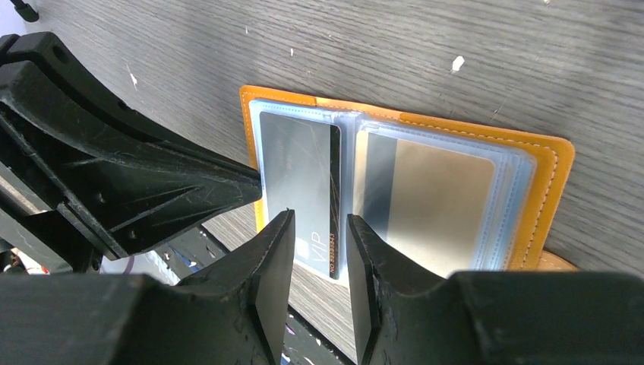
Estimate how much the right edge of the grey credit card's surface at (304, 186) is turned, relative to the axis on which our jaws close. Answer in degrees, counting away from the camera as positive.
-40
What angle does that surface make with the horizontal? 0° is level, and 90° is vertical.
1°.
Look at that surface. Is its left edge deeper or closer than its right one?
Deeper.
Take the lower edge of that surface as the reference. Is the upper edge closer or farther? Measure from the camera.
Closer.
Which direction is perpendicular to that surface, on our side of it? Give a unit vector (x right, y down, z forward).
[-0.65, 0.31, -0.69]
